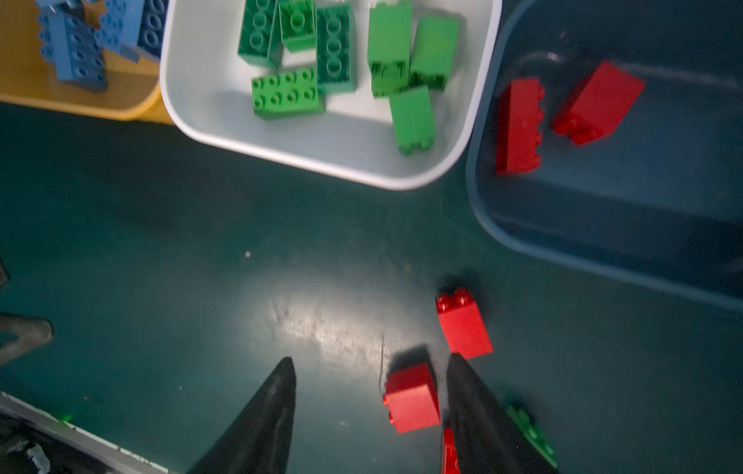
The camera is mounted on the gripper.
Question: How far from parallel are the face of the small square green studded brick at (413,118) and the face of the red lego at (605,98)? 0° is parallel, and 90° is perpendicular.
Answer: 4°

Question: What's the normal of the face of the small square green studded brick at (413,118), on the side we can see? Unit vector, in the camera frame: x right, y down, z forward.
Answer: (-0.19, 0.10, -0.98)

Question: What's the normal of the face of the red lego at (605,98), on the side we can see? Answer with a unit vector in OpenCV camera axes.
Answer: (-0.13, 0.13, -0.98)

